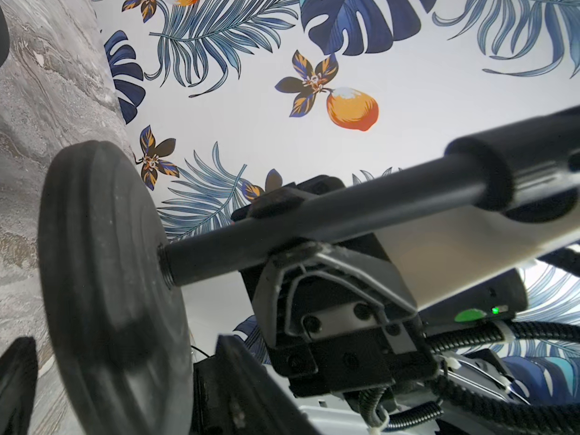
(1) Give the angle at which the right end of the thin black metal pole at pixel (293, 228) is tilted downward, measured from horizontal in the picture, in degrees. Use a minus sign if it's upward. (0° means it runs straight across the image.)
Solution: -17
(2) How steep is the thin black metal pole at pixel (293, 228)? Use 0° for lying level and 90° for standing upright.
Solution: 80 degrees
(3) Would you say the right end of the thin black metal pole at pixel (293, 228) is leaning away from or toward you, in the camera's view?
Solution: away
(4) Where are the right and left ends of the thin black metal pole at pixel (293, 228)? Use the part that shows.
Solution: (485, 170) and (162, 267)
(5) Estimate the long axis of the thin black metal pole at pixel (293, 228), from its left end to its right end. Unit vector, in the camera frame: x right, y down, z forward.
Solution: [0.91, -0.31, 0.27]
